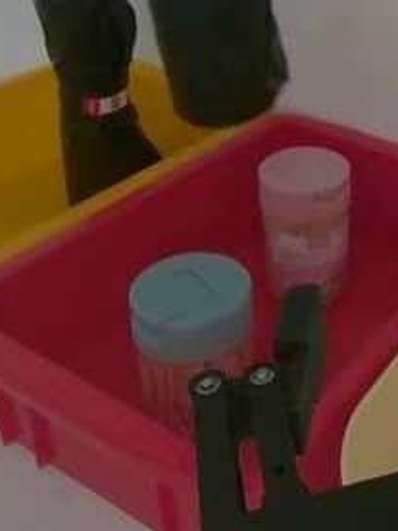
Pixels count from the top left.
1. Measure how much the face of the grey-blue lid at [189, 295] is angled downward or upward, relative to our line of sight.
49 degrees up
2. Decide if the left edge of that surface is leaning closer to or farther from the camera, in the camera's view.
farther
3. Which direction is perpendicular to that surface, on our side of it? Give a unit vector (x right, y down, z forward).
[-0.09, -0.77, -0.63]
